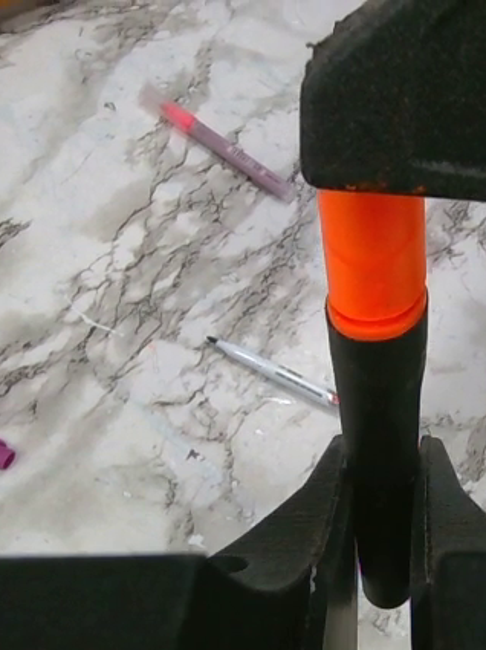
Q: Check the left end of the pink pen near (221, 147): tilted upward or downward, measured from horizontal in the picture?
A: upward
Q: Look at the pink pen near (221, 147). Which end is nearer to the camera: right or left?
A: the right end
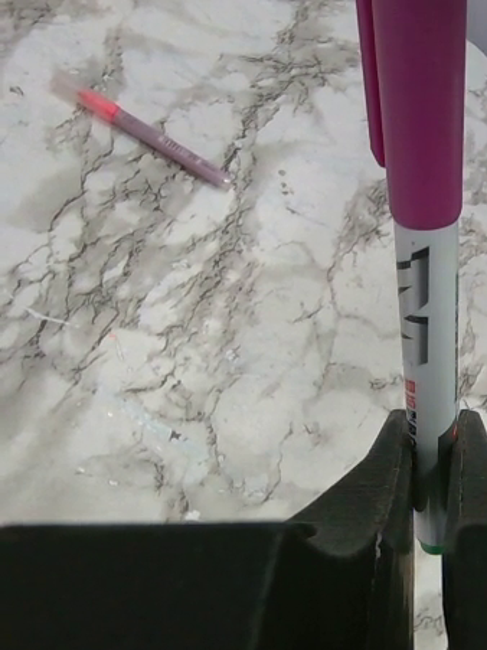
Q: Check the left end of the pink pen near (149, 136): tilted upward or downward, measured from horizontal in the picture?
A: upward
